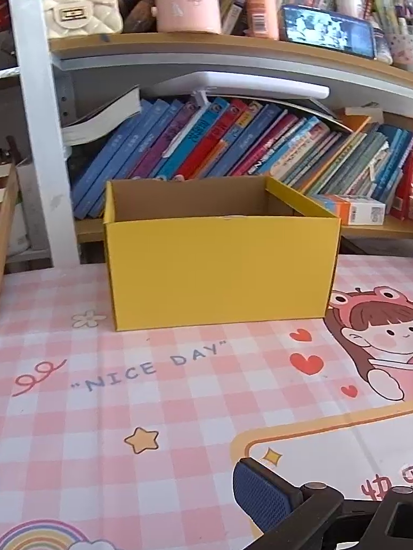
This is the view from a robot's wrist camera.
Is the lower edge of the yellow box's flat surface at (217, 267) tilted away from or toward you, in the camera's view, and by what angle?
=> 26 deg away
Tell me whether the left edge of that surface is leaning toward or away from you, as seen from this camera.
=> toward
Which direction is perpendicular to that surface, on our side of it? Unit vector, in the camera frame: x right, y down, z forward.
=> [0.20, 0.44, -0.87]
